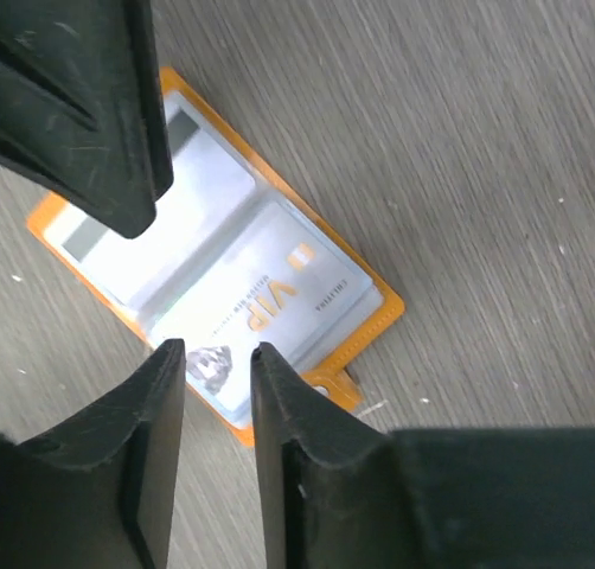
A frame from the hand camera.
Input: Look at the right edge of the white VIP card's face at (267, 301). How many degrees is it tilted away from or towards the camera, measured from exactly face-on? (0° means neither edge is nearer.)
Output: Towards by 5°.
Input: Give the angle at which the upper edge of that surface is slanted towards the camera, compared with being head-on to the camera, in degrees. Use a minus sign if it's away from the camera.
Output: 7
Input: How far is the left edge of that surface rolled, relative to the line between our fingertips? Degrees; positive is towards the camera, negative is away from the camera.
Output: -10
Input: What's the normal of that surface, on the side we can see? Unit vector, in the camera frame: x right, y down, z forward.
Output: x=-0.04, y=0.09, z=-0.99
